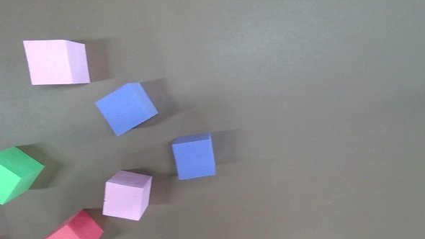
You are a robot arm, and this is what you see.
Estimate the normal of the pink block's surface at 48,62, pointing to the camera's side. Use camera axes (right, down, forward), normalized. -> x=0.00, y=0.19, z=-0.98
